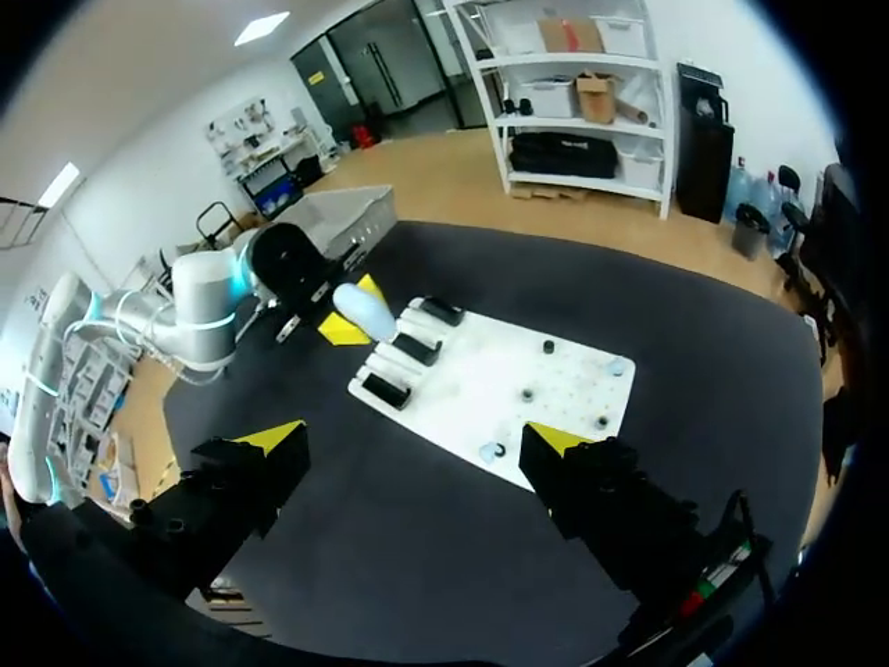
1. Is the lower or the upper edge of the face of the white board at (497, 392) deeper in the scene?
upper
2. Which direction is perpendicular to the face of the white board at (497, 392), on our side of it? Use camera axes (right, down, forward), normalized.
x=-0.27, y=-0.58, z=-0.77
